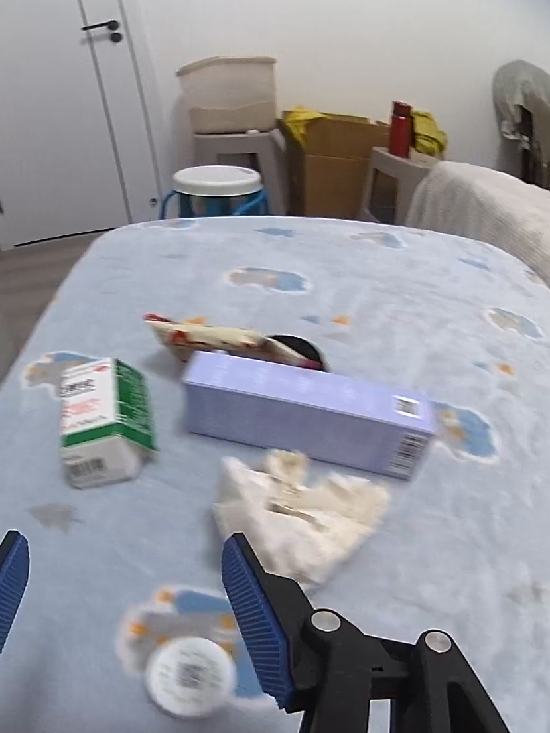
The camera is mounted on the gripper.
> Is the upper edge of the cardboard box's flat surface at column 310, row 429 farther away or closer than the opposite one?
closer
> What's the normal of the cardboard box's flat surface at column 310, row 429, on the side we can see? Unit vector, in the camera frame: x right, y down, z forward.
[-0.16, 0.59, -0.79]
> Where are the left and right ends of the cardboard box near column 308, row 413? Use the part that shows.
column 181, row 387 and column 432, row 443
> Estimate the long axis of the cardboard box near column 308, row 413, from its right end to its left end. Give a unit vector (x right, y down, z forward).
[-0.98, -0.17, 0.09]
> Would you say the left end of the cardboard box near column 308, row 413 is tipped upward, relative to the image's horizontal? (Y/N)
Y
